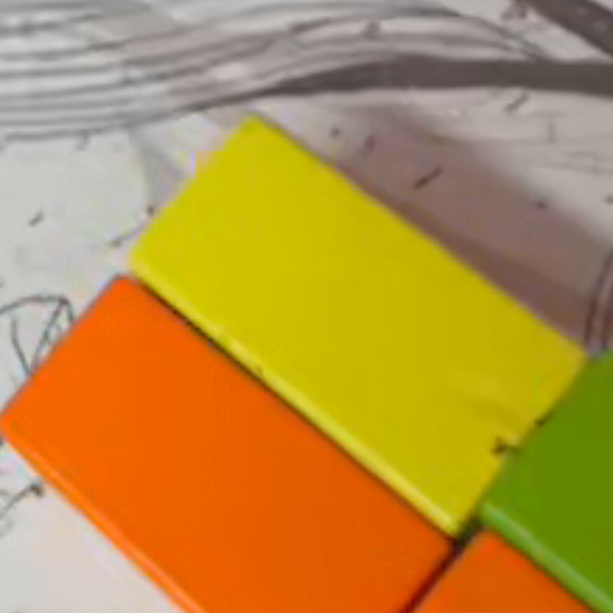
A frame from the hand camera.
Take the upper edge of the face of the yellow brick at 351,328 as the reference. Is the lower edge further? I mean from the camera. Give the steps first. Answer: Normal (right, down, forward): (-0.18, -0.35, -0.92)
Result: No
